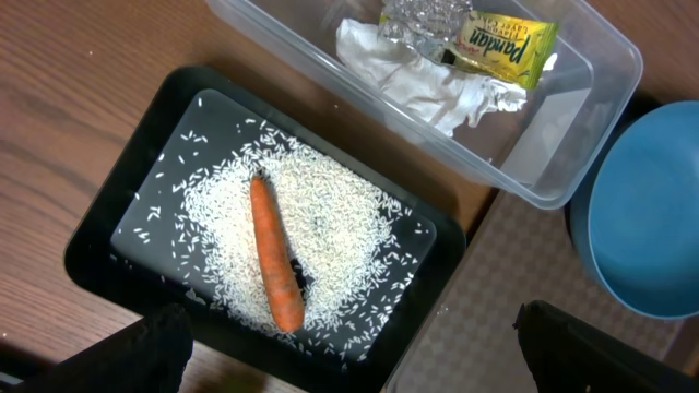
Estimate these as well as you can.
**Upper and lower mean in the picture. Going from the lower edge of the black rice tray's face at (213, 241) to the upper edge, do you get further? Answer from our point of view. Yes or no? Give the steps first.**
Normal (right, down, forward): x=0.15, y=0.10, z=-0.98
Result: no

